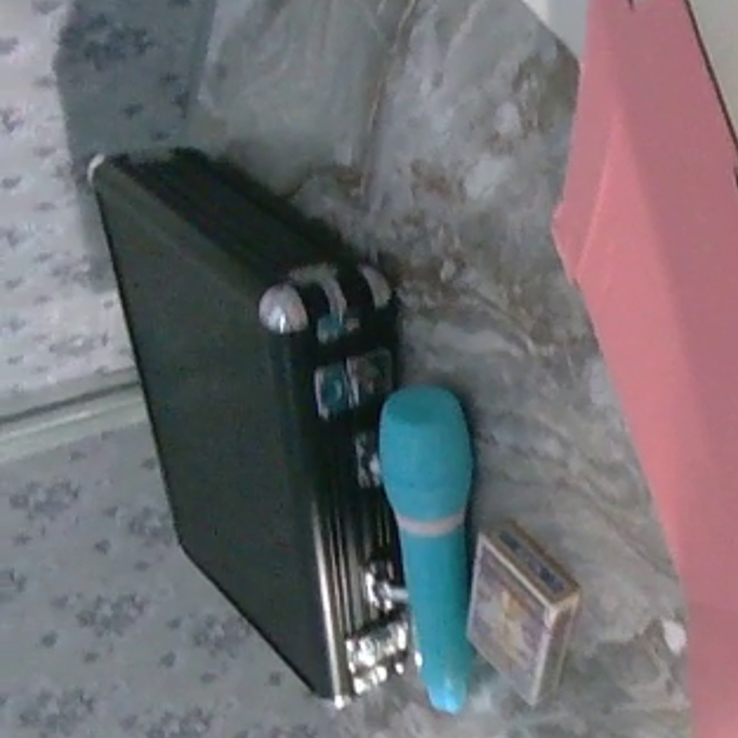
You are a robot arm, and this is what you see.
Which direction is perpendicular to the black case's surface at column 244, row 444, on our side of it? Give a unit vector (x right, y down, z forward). (-0.84, 0.32, -0.44)
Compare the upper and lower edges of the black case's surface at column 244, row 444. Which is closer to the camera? Upper.
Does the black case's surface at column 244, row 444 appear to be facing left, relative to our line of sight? Yes.
